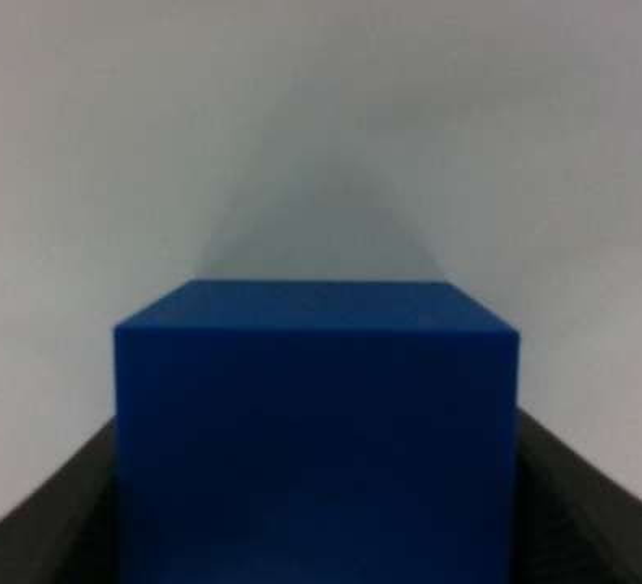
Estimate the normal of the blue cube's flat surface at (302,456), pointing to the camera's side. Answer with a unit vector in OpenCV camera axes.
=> (0.03, 0.10, -0.99)
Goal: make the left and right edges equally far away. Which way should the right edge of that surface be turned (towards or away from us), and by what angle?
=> 0 degrees
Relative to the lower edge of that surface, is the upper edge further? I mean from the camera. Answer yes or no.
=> no
